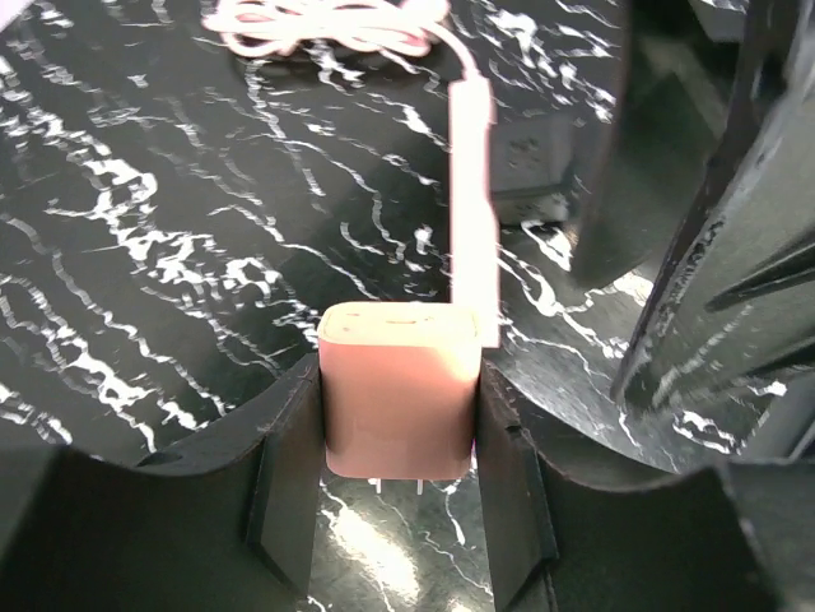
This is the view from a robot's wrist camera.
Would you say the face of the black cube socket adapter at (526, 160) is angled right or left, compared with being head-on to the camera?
left

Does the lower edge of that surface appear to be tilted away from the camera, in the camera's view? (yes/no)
no

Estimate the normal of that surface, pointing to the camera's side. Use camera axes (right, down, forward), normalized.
[-0.33, -0.22, -0.92]

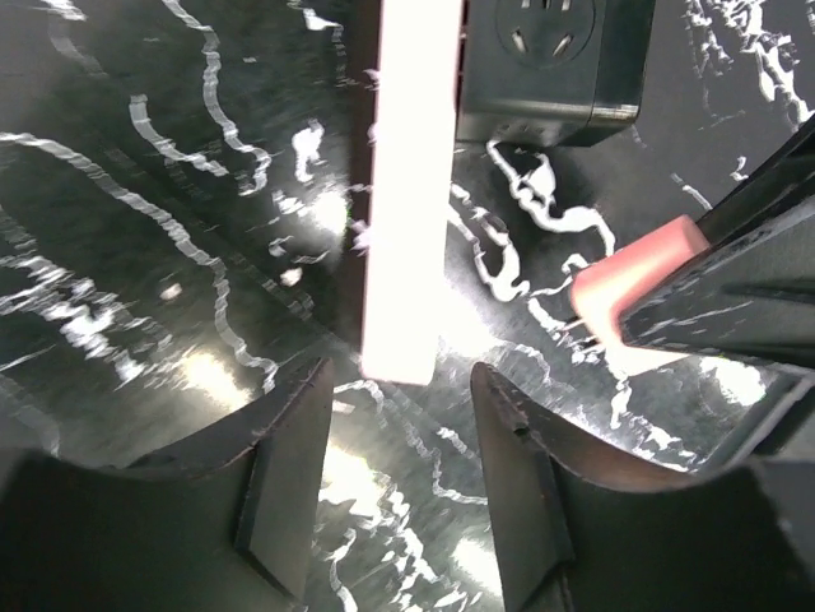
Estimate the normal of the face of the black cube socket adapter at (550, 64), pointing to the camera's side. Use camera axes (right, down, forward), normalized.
[-0.06, 0.13, -0.99]

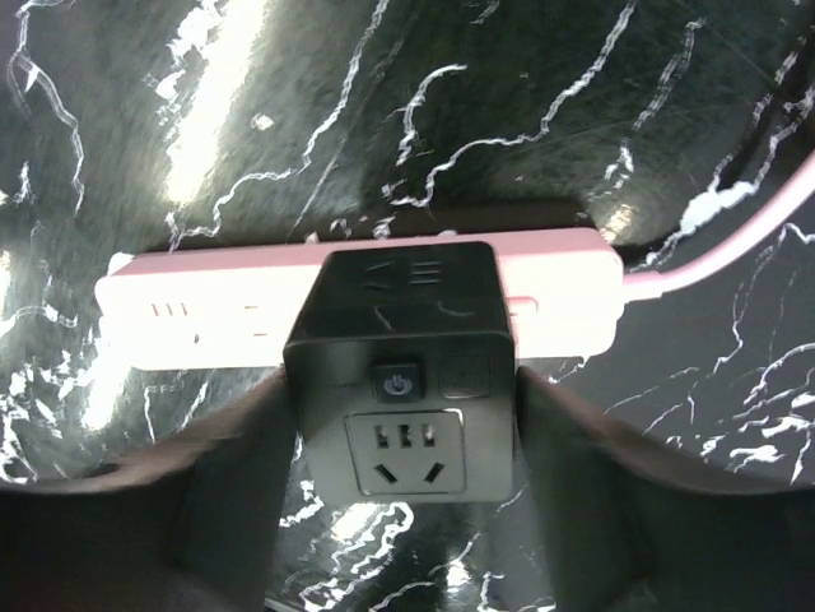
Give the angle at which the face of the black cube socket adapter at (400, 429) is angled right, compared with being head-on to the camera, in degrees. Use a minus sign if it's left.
-8

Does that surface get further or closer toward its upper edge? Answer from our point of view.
closer

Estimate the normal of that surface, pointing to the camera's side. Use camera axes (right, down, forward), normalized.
[-0.10, 0.39, -0.92]

